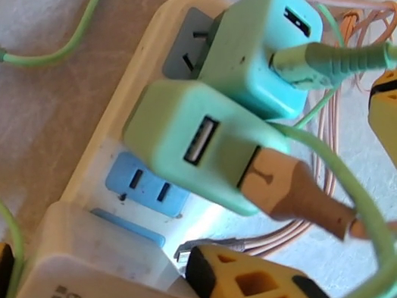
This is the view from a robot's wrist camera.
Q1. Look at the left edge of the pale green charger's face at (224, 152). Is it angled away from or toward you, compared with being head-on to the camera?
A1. toward

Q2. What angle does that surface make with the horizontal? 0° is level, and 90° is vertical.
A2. 14°

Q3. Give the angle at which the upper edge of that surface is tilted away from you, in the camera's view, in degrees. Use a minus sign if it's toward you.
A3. -6

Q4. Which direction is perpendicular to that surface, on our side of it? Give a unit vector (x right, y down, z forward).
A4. (0.20, 0.09, -0.97)

